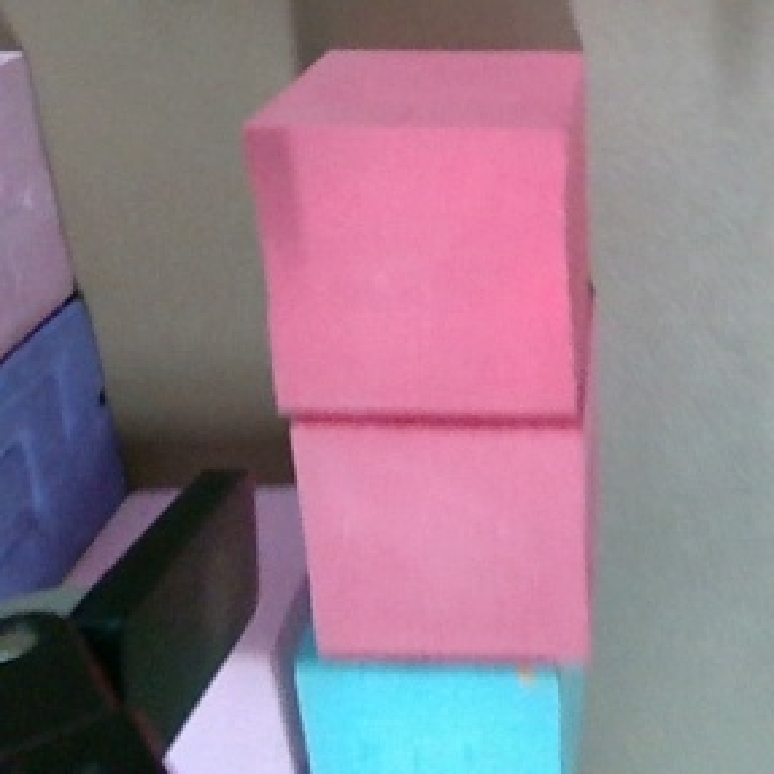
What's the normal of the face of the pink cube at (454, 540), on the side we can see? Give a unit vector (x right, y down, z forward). (-0.19, 0.54, -0.82)
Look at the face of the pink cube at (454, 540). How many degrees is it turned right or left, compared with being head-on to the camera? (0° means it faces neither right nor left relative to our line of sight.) Left by 10 degrees.
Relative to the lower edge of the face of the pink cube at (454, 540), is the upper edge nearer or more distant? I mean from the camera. Nearer.
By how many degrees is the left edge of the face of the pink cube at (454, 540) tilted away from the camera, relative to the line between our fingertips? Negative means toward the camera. 0
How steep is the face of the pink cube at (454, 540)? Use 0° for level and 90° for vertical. 2 degrees.
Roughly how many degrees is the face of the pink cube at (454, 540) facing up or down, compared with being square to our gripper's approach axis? Down by 15 degrees.
